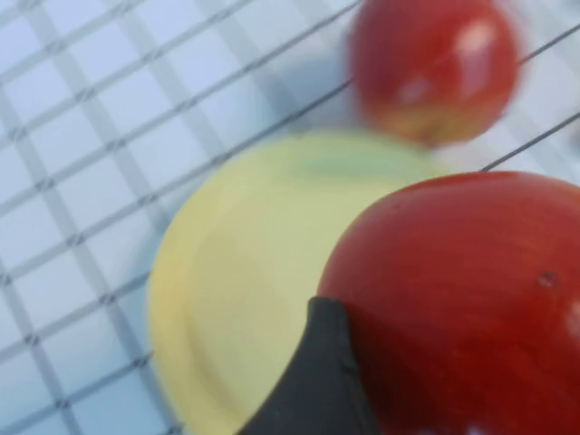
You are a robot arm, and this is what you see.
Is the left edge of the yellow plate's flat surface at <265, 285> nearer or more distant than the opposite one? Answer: More distant
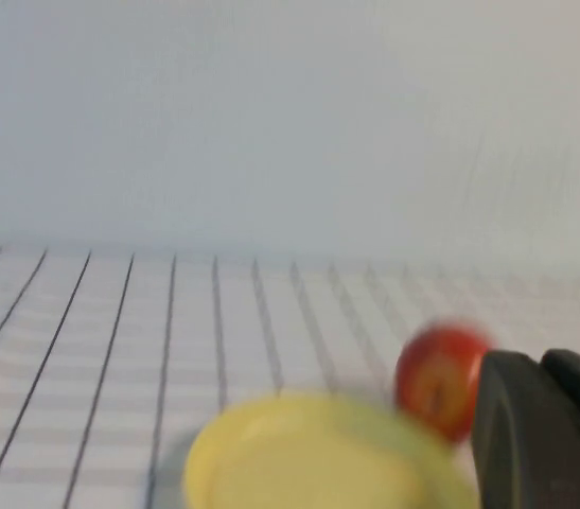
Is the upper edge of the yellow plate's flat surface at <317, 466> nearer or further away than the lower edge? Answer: Further away
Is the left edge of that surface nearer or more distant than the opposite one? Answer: Nearer
